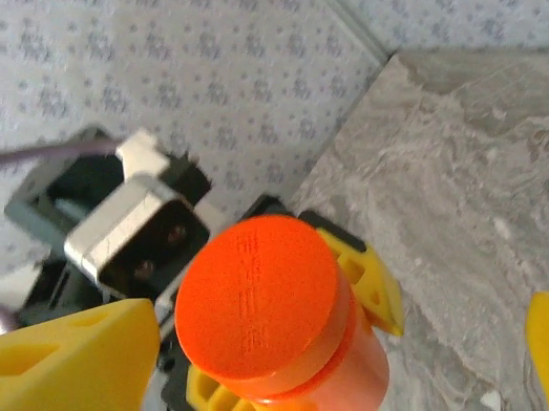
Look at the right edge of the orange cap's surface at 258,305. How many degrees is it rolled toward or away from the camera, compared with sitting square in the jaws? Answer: 11° toward the camera
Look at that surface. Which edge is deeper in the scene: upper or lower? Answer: the upper edge
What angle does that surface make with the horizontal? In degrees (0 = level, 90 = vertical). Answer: 30°
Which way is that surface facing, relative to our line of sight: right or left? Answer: left
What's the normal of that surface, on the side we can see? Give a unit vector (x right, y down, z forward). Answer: (-0.31, -0.56, -0.77)
